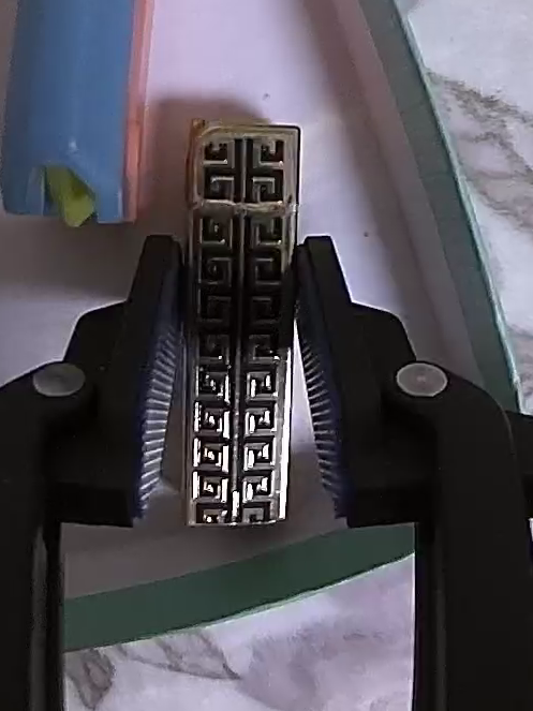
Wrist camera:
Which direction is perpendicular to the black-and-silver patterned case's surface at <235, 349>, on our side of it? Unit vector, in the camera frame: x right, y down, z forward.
(0.09, 0.22, -0.97)
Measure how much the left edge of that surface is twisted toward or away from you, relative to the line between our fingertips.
toward me by 2 degrees
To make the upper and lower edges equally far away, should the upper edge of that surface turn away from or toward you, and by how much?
turn it away from me by 12 degrees
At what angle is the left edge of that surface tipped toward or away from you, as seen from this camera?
toward me by 3 degrees
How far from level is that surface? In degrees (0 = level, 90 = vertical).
3 degrees
